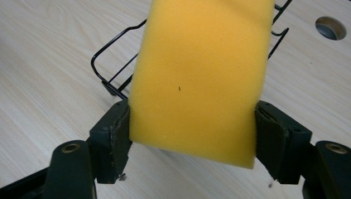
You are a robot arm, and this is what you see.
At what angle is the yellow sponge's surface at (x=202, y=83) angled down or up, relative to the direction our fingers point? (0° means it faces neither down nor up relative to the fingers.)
21 deg up.

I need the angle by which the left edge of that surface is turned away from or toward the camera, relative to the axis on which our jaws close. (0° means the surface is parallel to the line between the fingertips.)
2 deg away from the camera.

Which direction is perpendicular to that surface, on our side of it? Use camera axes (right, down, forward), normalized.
(-0.02, -0.06, -1.00)

